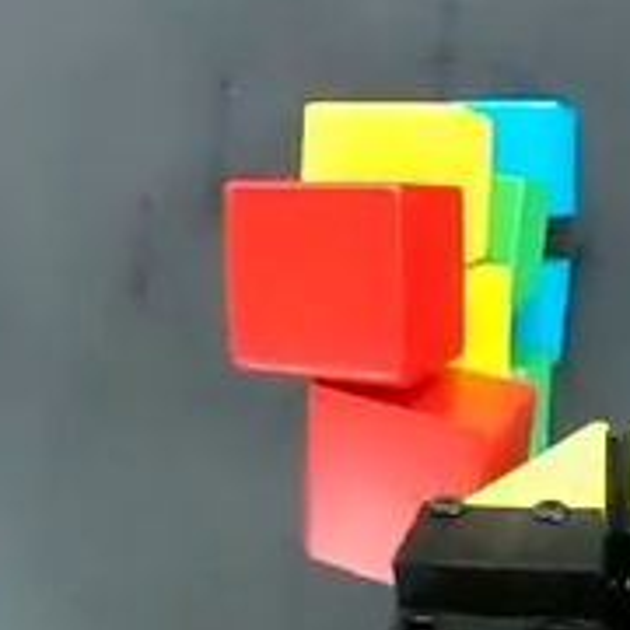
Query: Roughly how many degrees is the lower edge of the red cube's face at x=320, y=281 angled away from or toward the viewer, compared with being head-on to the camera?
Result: 5° away
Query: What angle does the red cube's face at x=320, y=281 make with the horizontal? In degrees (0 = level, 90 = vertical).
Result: 4°
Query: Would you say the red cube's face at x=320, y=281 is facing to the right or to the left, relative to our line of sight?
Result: left
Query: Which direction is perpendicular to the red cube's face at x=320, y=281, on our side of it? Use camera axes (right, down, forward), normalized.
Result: (-0.43, 0.12, -0.90)
